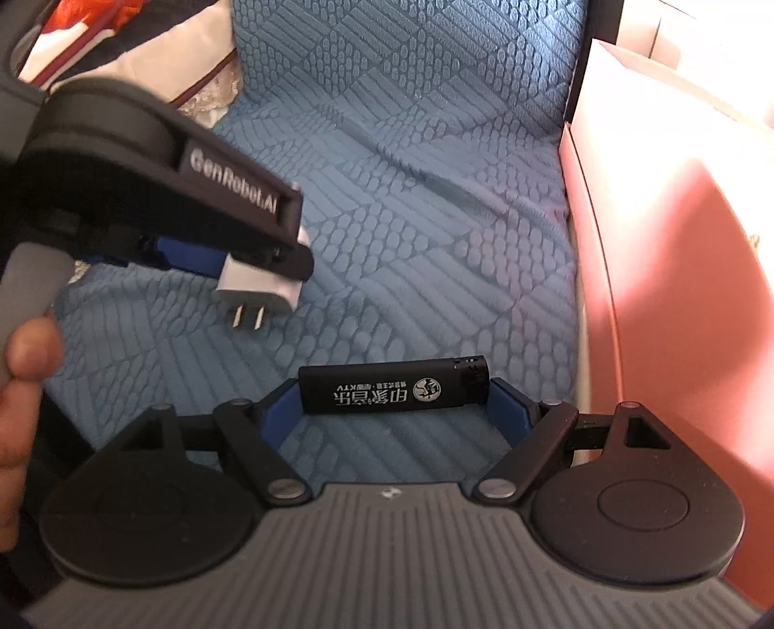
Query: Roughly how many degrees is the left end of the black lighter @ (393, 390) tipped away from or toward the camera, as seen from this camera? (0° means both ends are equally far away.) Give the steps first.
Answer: Ends: left (297, 395); right (490, 380)
Axis, right to left (right, down, forward): x=-1.00, y=0.07, z=0.00
Result: 0 degrees
